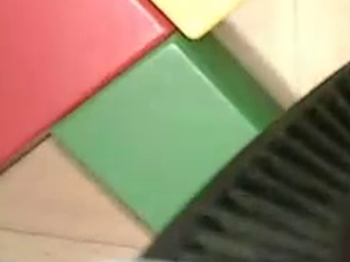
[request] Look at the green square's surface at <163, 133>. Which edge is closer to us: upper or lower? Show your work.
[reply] Normal (right, down, forward): (-0.35, 0.54, -0.76)
Result: upper
